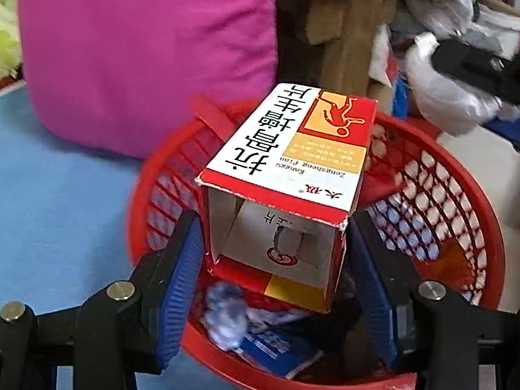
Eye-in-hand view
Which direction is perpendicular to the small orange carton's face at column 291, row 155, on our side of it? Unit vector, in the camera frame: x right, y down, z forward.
[0.04, -0.72, -0.70]
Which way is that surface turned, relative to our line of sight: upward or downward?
up
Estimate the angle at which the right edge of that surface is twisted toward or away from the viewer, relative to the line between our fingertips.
2° away
